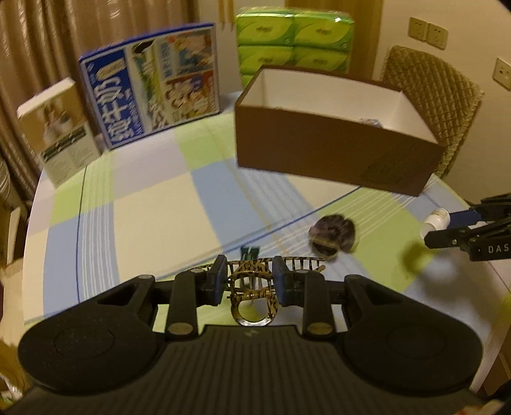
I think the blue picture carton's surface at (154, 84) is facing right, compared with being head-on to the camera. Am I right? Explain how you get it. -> Normal (right, down, forward): (0.50, 0.67, -0.55)
Result: Yes
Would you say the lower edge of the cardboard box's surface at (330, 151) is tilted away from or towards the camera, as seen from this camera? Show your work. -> Normal (right, down, forward): (-0.21, 0.75, -0.62)
Result: Away from the camera
